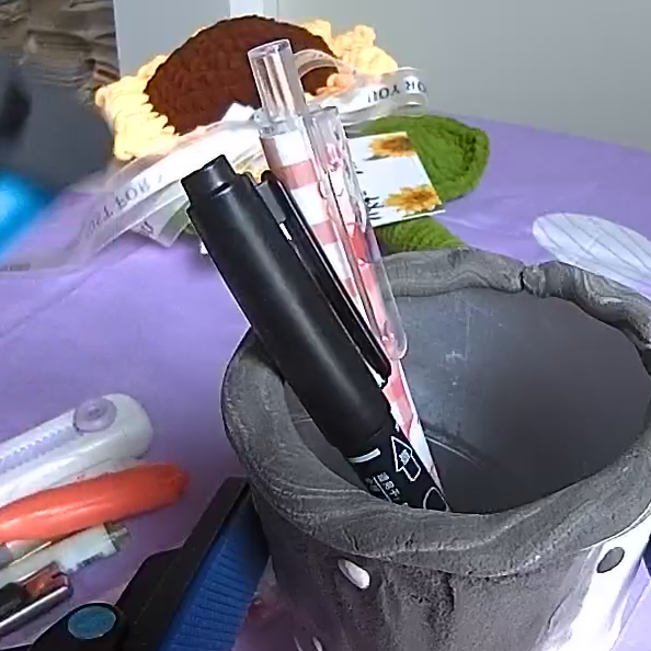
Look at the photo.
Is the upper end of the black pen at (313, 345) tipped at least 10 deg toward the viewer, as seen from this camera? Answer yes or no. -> Yes.
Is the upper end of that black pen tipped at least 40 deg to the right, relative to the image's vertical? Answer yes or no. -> No.
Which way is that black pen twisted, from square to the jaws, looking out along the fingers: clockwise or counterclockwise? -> CCW.
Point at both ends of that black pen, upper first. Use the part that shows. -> (206, 164) and (429, 522)
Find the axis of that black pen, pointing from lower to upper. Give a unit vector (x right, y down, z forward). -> [-0.50, -0.82, -0.30]
